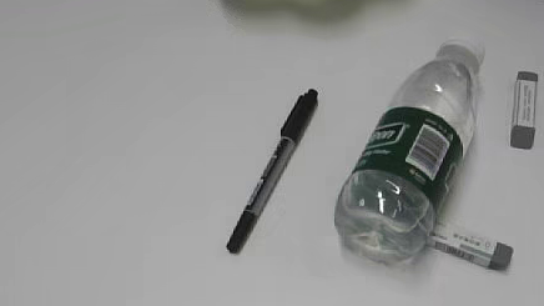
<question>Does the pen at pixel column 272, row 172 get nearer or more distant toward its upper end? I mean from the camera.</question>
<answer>More distant</answer>
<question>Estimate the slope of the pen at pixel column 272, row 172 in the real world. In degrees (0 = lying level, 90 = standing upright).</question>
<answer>2 degrees</answer>
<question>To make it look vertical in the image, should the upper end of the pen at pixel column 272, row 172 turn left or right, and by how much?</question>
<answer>Turn it left by 27 degrees</answer>
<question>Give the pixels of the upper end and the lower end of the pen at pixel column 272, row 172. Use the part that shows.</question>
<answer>column 314, row 90 and column 230, row 252</answer>
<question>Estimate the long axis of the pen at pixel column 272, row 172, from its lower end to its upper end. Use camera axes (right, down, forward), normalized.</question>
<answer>[0.40, -0.74, 0.54]</answer>
